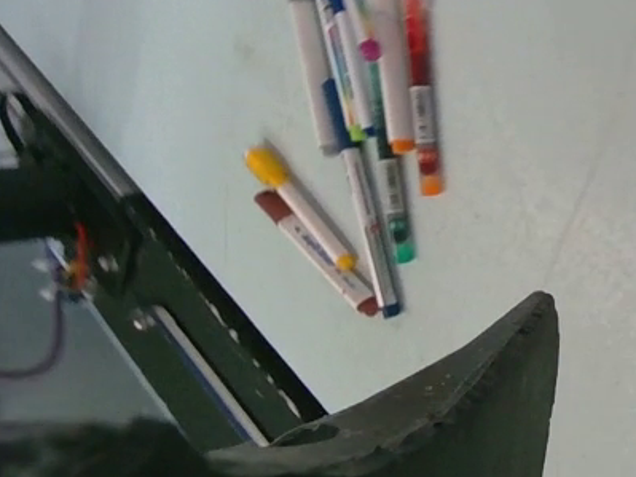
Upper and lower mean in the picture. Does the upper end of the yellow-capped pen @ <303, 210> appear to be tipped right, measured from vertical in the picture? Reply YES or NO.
NO
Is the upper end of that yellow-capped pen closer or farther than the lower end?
farther
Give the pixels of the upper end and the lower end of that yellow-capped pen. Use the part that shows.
<252, 148> and <352, 269>
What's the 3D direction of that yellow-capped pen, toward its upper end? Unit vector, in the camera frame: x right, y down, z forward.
x=-0.50, y=-0.68, z=0.53
